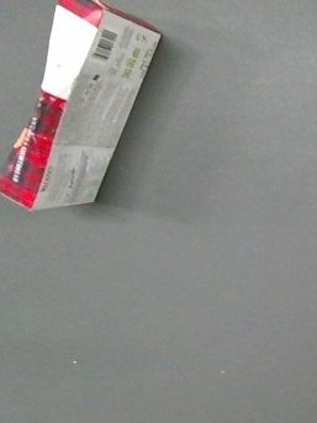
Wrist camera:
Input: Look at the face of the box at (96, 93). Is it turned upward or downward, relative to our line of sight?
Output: Downward.
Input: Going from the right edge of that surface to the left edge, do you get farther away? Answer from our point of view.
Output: No.
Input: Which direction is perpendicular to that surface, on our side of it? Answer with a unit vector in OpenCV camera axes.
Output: [0.76, 0.53, -0.38]
